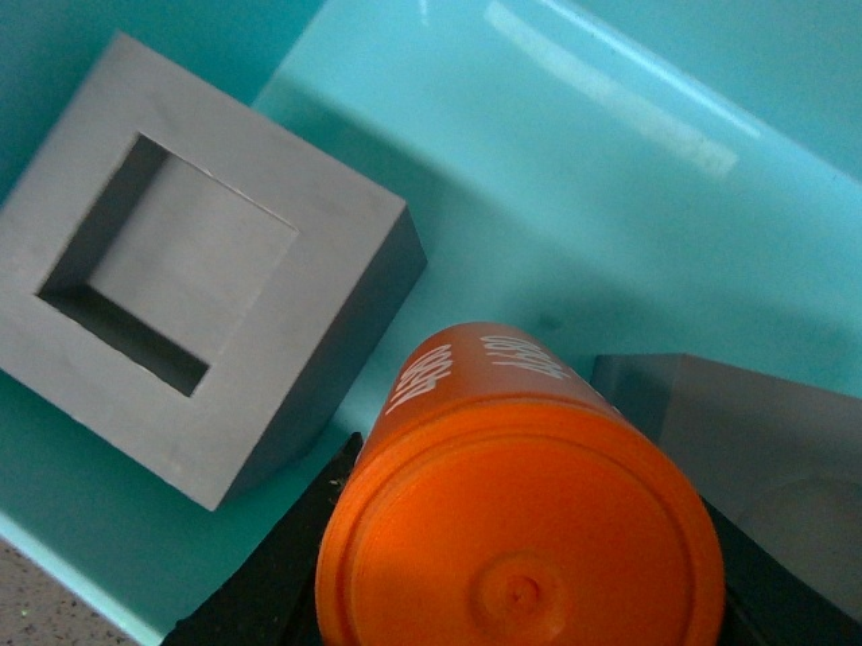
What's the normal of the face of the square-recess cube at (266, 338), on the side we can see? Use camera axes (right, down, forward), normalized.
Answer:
[-0.05, -0.10, -0.99]
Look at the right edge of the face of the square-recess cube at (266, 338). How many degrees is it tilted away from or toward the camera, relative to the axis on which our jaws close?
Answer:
3° toward.
